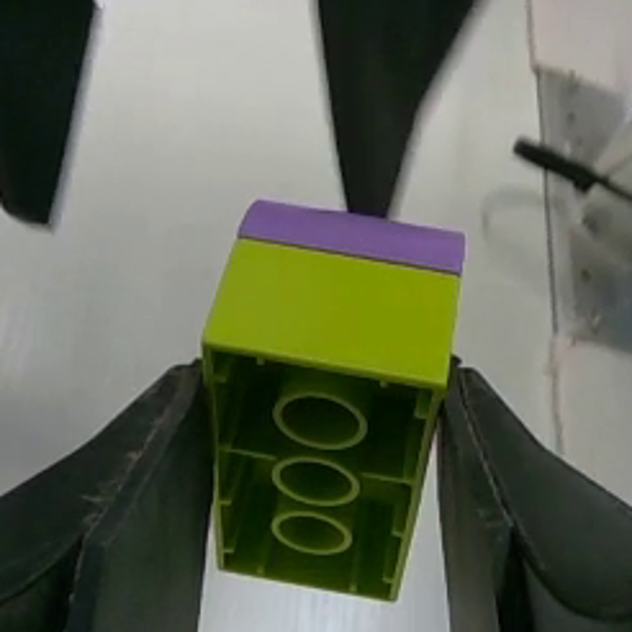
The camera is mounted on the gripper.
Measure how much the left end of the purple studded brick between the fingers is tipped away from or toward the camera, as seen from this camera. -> Away by 6°.
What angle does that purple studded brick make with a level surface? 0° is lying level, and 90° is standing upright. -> 22°.
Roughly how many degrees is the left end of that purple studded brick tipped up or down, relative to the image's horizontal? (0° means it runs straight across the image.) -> Up by 10°.
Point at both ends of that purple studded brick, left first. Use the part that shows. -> x=242, y=216 and x=464, y=254
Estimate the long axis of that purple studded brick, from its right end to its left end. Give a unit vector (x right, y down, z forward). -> [-0.98, -0.17, 0.13]
